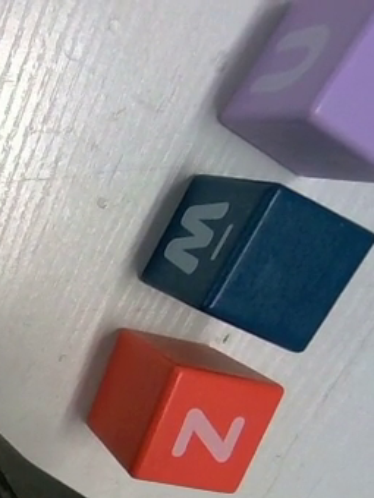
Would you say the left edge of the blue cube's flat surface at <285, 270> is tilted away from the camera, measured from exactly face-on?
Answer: No
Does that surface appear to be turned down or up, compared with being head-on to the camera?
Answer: Down
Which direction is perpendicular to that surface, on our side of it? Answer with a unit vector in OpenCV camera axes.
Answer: (0.51, 0.17, -0.84)
